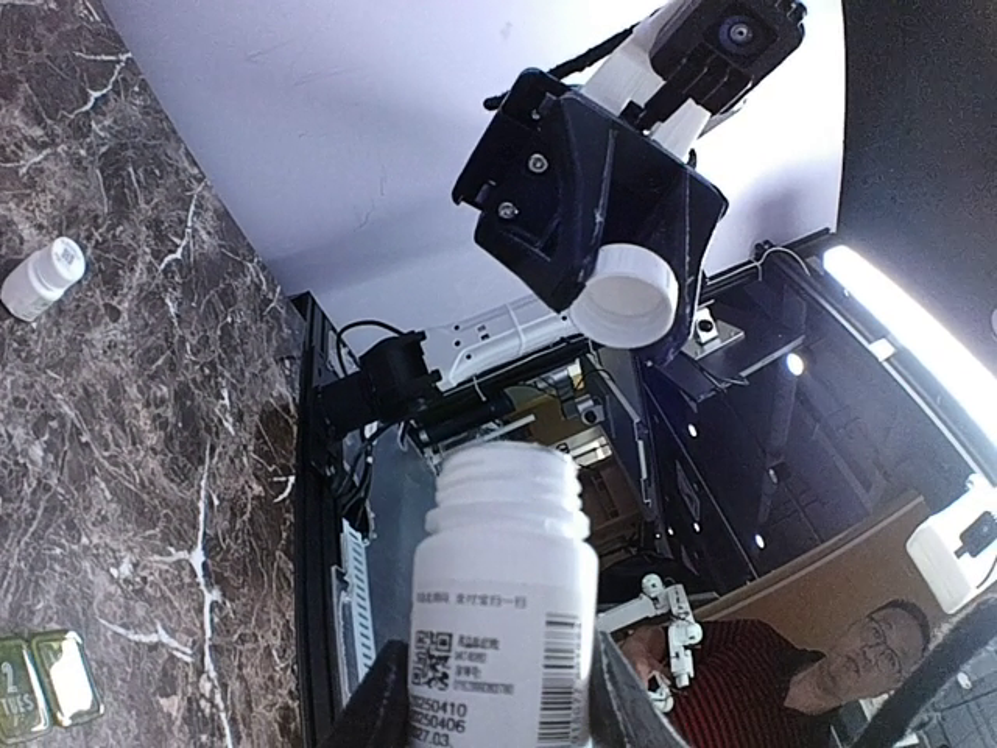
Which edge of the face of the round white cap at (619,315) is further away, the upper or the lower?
Lower
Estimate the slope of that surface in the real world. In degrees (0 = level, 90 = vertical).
59 degrees
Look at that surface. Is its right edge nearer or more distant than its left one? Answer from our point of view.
Nearer
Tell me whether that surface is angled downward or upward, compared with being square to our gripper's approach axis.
Down
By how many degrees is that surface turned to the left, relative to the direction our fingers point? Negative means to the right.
19
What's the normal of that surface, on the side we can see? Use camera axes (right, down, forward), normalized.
x=-0.27, y=0.79, z=-0.55
